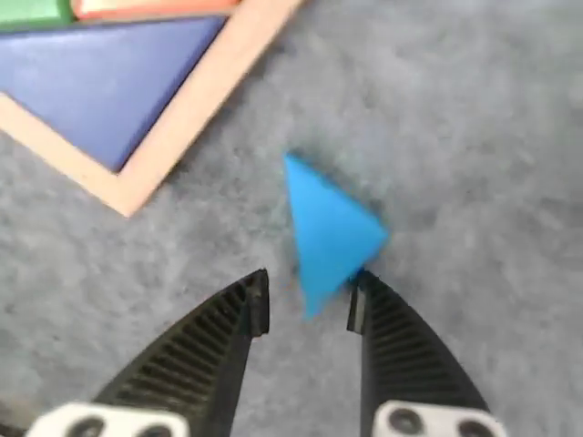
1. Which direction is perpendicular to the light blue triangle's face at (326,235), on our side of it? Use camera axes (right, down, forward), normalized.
(-0.09, 0.35, -0.93)
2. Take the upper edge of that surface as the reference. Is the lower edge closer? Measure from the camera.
Nope.
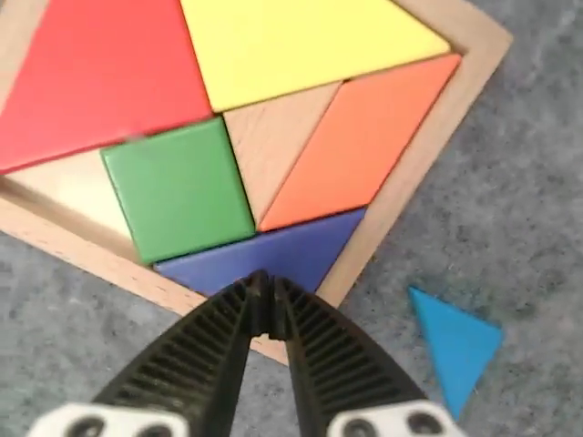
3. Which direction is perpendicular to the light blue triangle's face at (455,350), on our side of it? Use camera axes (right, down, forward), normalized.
(0.01, 0.14, -0.99)
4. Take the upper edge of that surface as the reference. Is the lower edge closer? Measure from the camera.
Nope.
